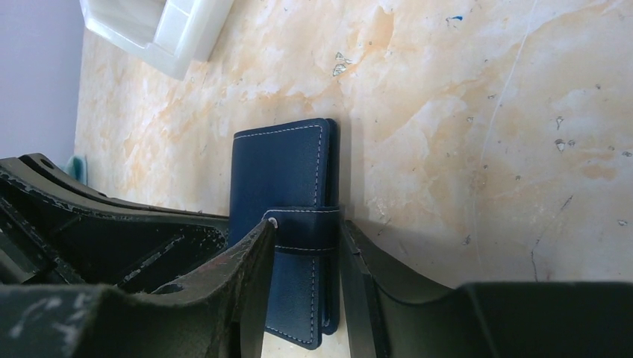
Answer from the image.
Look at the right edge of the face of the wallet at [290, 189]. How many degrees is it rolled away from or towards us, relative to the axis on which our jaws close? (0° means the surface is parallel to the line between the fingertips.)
41° towards.

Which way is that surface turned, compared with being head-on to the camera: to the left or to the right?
Left.

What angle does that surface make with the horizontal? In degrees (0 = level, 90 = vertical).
3°.

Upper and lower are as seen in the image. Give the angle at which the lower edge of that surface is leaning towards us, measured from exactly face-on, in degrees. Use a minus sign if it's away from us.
6

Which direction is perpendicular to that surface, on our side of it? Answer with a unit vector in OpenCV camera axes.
x=-0.65, y=-0.10, z=-0.75

